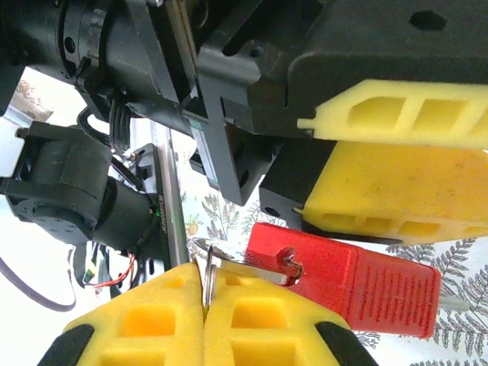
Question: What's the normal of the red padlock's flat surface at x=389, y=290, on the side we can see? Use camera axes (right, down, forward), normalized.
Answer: [0.58, 0.06, -0.81]

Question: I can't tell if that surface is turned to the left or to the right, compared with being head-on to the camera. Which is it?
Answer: Right.

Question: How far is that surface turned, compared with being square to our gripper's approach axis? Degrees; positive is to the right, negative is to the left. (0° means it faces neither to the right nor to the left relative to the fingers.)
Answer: 31

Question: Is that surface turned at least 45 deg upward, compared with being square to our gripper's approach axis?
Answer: No.

